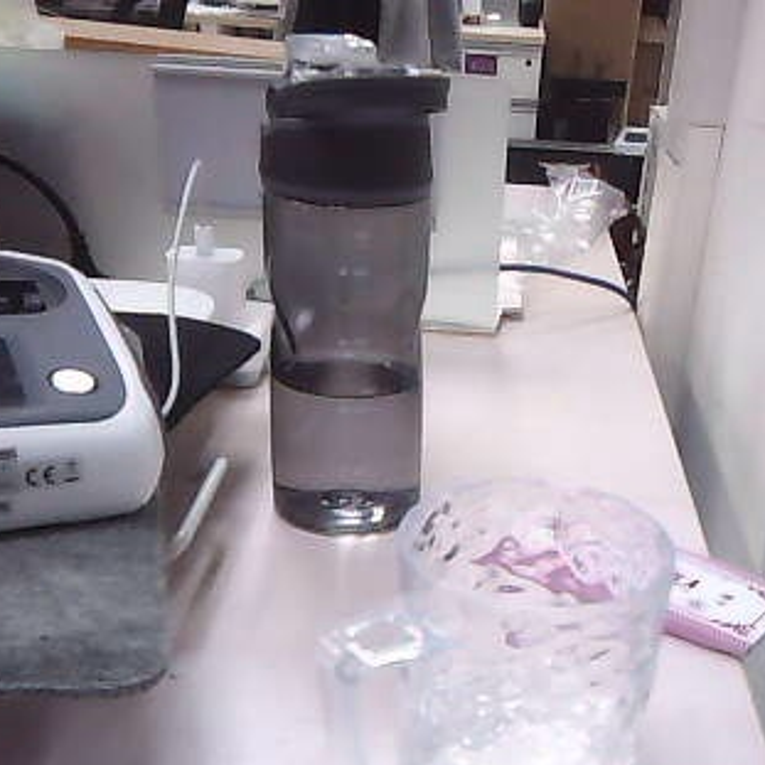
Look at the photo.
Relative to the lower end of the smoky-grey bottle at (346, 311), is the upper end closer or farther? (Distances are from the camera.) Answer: Closer.
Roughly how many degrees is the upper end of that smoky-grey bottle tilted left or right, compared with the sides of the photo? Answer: Right by 1 degree.
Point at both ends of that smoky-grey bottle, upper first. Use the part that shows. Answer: (350, 65) and (343, 533)
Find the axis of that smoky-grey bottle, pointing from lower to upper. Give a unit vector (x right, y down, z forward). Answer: x=0.04, y=-0.94, z=-0.35
